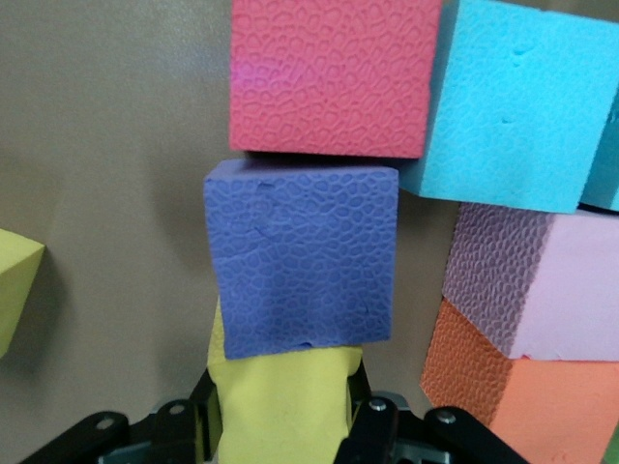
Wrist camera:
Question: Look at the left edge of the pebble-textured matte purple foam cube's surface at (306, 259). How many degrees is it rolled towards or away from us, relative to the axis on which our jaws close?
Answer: towards by 9 deg

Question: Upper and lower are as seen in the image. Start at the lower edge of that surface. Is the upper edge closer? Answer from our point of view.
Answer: yes

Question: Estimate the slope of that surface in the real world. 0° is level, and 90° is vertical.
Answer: 1 deg

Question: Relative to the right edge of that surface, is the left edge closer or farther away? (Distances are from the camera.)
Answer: closer

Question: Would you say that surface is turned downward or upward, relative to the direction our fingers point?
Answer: down

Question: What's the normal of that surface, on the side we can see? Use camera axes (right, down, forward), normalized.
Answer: [0.16, 0.29, -0.94]

